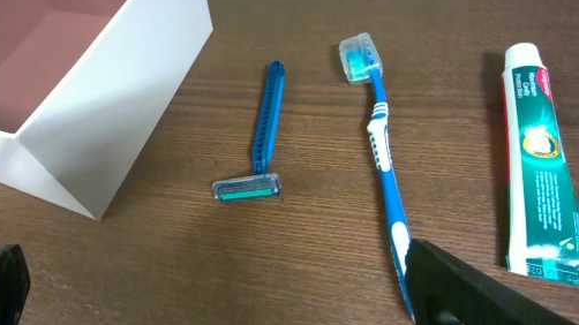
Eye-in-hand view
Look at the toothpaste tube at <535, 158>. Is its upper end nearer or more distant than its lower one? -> More distant
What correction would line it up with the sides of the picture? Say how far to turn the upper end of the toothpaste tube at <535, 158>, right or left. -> Turn it right by 7 deg
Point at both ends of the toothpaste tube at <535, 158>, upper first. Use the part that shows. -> <522, 43> and <550, 280>
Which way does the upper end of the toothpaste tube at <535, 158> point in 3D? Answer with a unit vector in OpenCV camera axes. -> [0.22, -0.86, 0.46]
